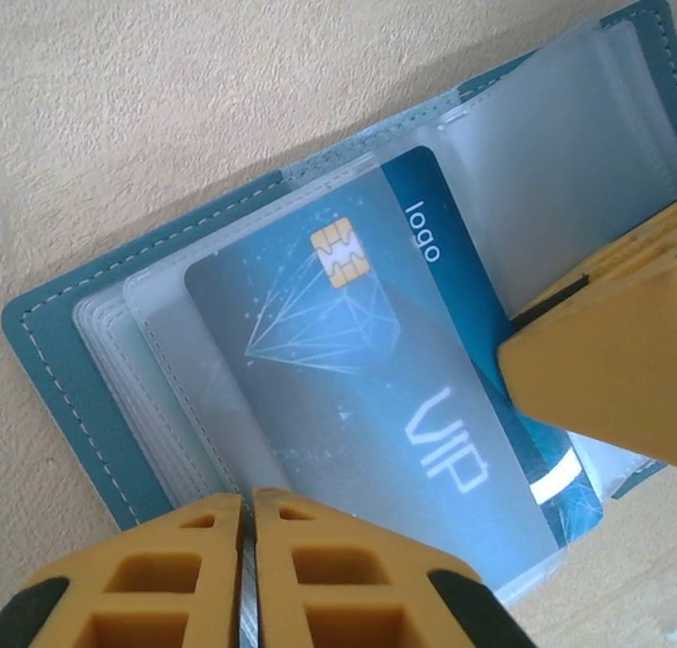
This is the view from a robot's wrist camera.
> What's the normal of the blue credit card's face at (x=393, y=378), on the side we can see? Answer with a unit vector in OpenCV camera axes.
x=0.39, y=0.05, z=-0.92
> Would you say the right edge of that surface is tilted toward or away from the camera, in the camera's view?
Away from the camera
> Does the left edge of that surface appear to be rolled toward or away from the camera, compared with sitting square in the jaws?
Toward the camera
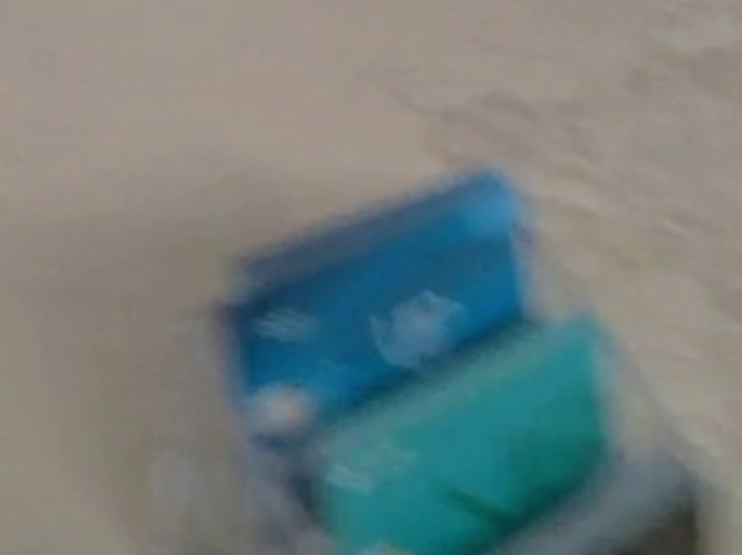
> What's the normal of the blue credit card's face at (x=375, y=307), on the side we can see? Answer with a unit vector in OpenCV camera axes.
x=0.69, y=0.07, z=-0.72
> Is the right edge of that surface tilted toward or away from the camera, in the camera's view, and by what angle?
44° away from the camera
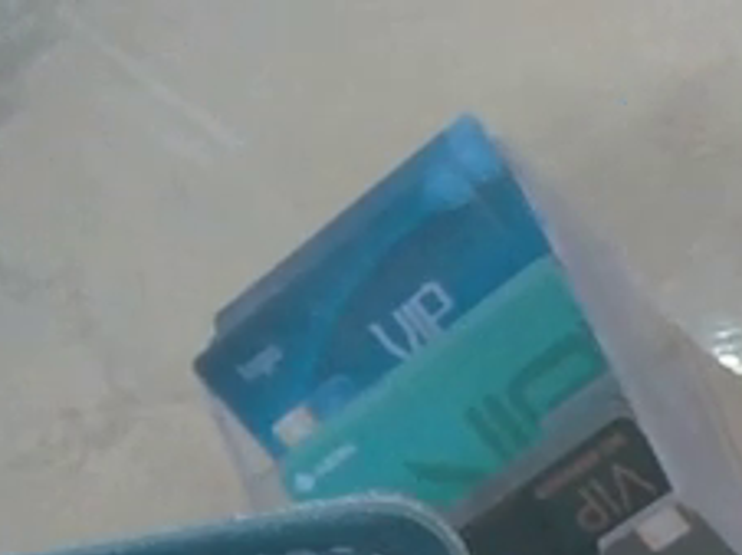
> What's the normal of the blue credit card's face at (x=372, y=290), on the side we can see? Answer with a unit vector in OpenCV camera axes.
x=-0.39, y=0.05, z=-0.92
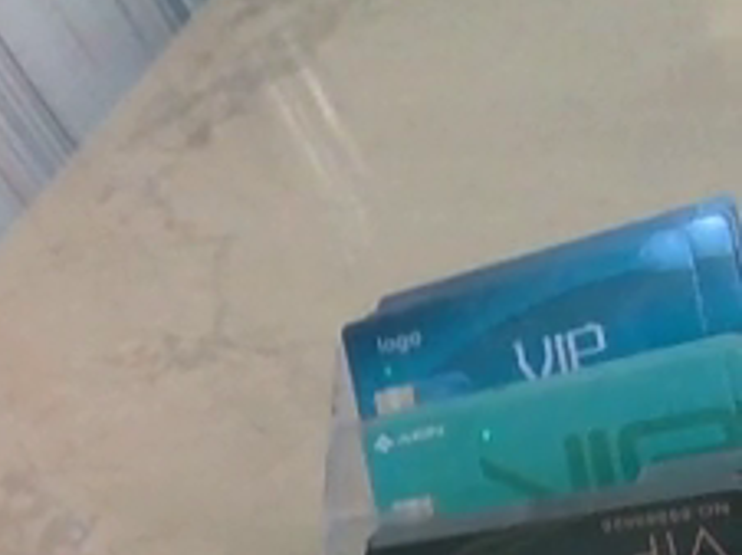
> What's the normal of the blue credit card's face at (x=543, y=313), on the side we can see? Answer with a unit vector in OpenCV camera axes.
x=-0.36, y=-0.11, z=-0.92
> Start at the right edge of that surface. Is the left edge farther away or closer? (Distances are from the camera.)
Farther away
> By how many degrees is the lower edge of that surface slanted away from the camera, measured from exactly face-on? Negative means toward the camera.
-5
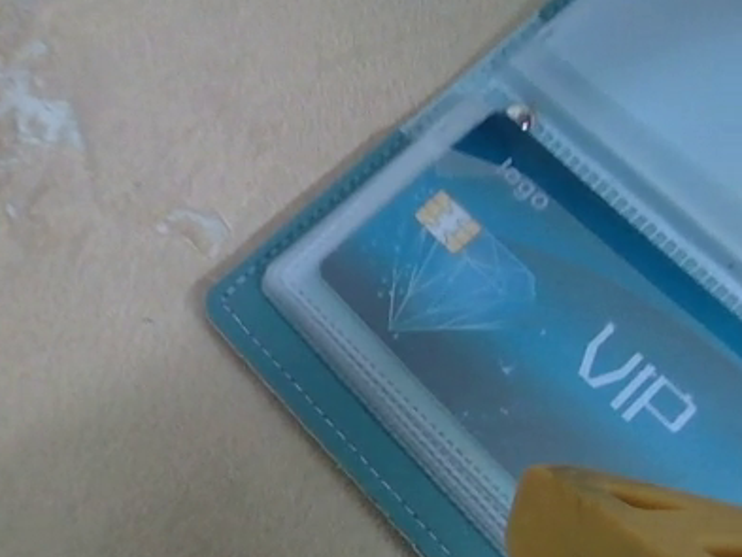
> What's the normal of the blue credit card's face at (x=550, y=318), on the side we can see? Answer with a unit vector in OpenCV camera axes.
x=0.27, y=-0.24, z=-0.93
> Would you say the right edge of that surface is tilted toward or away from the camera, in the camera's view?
Away from the camera
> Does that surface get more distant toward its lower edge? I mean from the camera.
No
